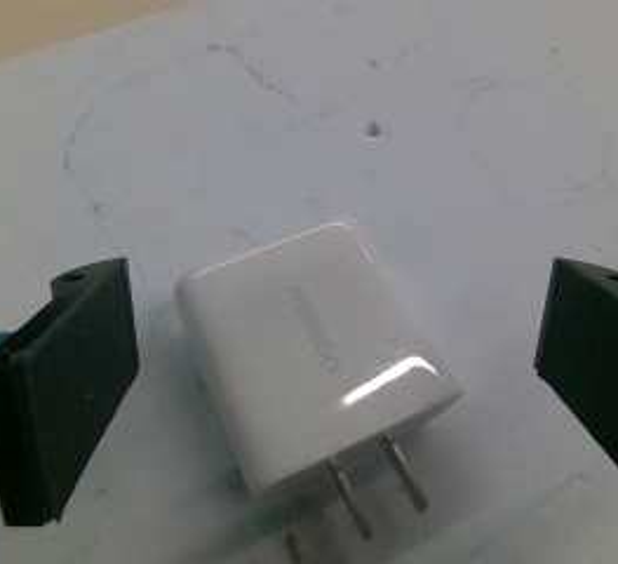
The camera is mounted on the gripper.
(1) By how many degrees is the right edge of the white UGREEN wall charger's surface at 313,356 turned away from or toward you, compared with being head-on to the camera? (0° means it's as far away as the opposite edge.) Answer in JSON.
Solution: {"direction": "away", "degrees": 5}
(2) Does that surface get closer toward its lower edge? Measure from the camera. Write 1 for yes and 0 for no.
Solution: 1
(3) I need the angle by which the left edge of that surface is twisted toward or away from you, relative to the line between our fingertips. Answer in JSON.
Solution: {"direction": "toward", "degrees": 3}
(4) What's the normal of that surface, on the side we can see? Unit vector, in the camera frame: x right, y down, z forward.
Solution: x=0.08, y=-0.48, z=-0.87
